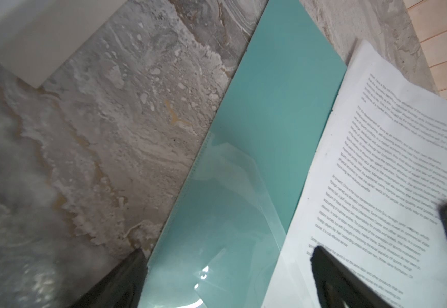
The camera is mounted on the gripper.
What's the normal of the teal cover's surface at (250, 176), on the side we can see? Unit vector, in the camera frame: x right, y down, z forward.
x=0.45, y=-0.03, z=-0.89
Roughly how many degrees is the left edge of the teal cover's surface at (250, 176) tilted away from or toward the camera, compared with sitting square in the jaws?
27° toward the camera
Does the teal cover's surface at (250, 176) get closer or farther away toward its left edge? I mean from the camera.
Closer
